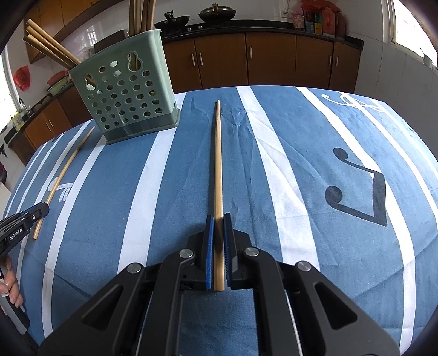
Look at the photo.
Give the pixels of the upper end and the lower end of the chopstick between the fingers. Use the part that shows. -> (217, 100) and (219, 290)
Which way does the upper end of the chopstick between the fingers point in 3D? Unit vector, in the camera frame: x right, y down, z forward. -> (-0.01, -0.77, 0.64)
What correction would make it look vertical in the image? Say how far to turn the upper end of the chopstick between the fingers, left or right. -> 0°
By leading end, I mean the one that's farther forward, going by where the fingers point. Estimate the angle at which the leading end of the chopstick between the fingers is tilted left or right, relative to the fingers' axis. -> 1° left
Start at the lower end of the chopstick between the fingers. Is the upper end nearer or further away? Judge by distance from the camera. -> further away
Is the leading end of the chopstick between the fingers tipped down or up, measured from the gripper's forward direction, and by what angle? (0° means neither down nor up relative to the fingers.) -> 35° up
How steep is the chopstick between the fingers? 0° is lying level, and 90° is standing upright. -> 0°
